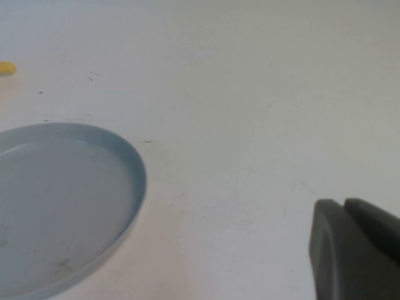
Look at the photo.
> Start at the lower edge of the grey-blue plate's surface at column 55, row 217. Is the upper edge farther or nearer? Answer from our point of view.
farther
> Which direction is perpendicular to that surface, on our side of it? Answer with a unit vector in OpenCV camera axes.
(0.03, -0.76, -0.65)
